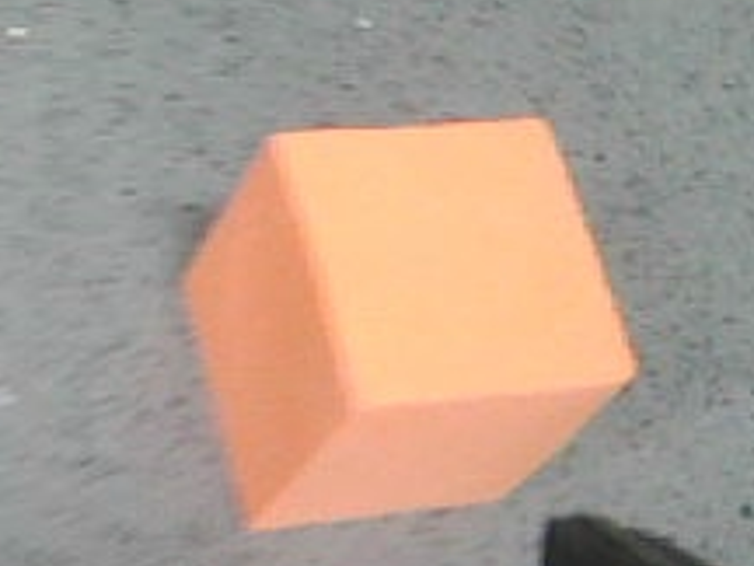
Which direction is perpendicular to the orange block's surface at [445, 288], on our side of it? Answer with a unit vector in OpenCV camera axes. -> x=0.37, y=-0.47, z=-0.80
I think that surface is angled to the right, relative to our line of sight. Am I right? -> yes
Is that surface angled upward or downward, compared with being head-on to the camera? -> up
